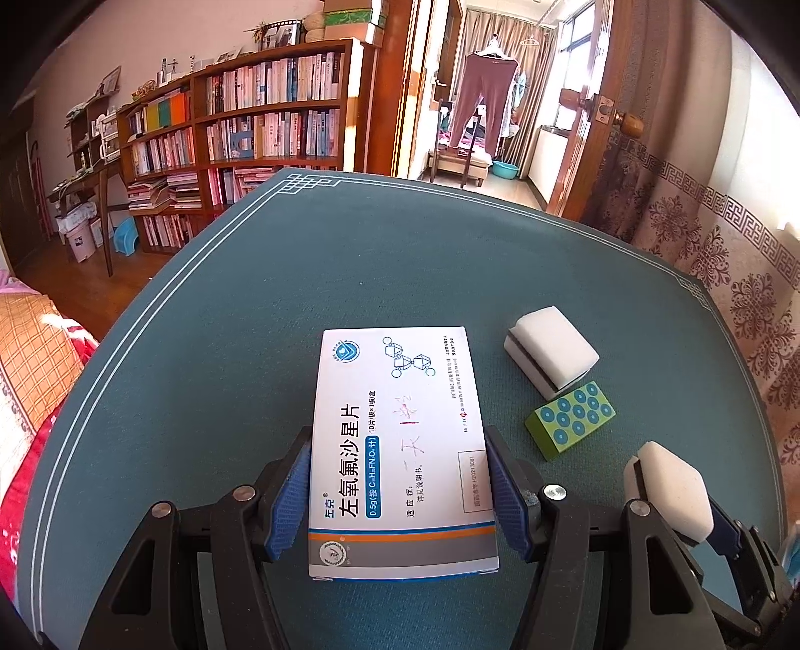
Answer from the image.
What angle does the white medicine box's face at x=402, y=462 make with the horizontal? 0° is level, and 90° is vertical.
6 deg

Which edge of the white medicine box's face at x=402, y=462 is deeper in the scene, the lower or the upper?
The upper edge

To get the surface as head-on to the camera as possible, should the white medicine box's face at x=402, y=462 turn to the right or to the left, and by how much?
Turn it to the left by 2 deg

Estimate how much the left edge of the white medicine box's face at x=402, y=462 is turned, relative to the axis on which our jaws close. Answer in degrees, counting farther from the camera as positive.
-1

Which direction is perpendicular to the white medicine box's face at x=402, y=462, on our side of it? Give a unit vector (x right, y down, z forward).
(0.02, -0.63, -0.77)

